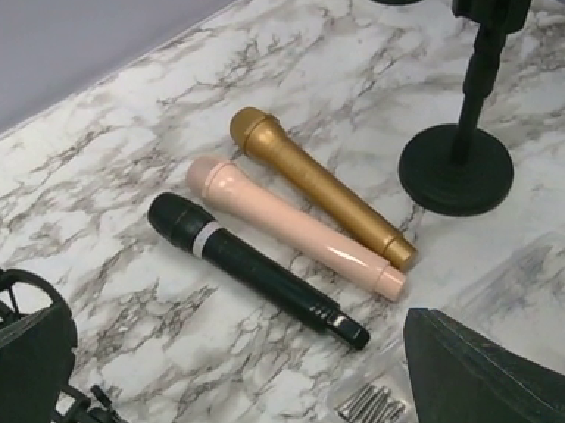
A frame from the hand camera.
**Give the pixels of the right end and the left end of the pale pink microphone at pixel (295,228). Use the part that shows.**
(402,290) and (190,167)

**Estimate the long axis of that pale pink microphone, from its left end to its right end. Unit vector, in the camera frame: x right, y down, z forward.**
(0.82, 0.47, -0.33)

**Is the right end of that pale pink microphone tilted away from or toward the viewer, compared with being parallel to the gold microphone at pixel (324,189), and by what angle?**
5° away

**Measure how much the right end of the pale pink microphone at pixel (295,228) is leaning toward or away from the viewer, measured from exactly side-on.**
18° toward

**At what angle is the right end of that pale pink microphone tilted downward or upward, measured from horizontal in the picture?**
30° down

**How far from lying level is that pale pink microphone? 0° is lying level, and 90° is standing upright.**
4°

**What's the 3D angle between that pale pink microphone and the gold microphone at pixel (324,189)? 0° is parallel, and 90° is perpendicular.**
12°

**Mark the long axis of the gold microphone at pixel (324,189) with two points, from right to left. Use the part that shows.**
(414,263) and (235,115)

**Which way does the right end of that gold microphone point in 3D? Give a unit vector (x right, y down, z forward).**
(0.68, 0.60, -0.41)

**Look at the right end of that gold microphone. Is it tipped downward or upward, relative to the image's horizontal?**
Down

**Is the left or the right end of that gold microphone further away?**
Left

